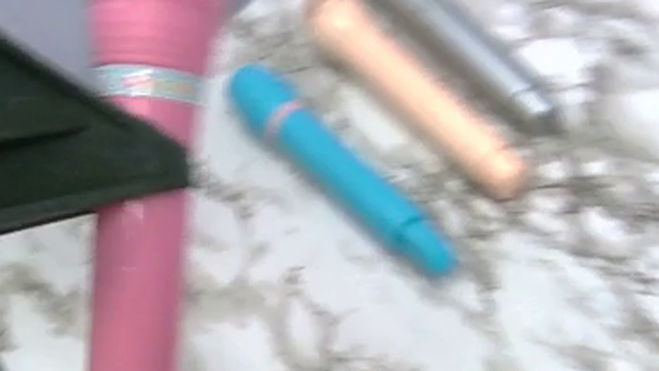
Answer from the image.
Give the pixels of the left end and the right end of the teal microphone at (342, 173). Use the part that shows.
(233, 74) and (449, 270)

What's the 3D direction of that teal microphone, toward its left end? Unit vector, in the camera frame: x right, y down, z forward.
x=-0.62, y=-0.57, z=0.54

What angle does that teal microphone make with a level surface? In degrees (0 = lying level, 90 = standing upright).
4°

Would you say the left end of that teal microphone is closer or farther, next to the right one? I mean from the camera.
farther

